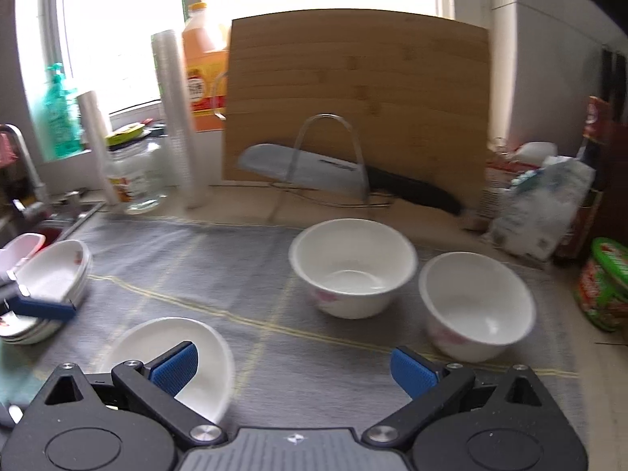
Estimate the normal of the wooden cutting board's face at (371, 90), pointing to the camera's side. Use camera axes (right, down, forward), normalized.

x=-0.24, y=0.25, z=-0.94

